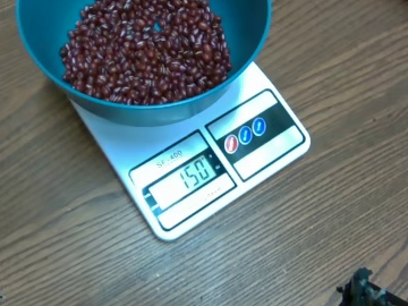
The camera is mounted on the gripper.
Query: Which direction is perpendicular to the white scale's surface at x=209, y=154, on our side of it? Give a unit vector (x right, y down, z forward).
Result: x=0.17, y=-0.28, z=-0.94
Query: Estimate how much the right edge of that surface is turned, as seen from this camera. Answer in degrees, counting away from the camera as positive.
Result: 11
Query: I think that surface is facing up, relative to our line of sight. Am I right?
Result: Yes
